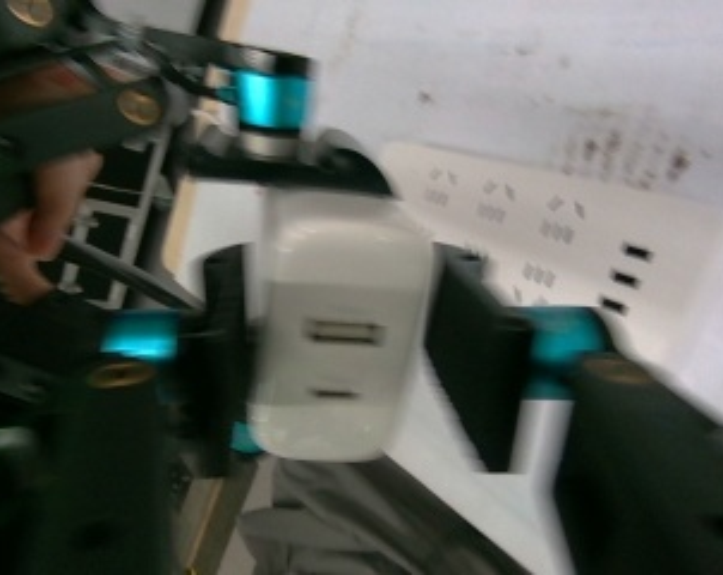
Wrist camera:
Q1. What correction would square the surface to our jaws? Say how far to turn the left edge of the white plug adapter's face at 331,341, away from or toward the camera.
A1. turn it 5 deg away from the camera

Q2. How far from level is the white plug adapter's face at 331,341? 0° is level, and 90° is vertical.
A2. 60 deg

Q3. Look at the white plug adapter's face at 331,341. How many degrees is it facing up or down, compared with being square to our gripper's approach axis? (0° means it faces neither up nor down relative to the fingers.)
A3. 2 deg down

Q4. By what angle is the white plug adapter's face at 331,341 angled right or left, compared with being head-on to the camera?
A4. 11 deg right

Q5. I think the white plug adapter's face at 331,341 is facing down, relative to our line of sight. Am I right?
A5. yes

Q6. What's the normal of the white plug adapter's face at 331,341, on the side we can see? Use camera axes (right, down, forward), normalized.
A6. [0.23, 0.34, -0.91]

